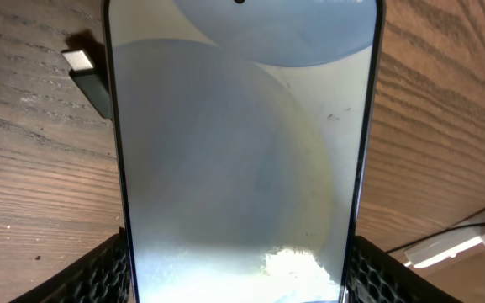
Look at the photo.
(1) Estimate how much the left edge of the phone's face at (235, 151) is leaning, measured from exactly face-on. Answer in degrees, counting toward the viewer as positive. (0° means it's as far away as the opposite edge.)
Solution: 0
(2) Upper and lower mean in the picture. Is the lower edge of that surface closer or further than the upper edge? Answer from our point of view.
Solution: further
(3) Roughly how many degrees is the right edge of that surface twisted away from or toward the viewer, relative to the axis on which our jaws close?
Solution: away from the viewer by 1 deg
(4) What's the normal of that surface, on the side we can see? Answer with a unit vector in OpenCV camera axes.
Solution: x=0.02, y=0.28, z=-0.96
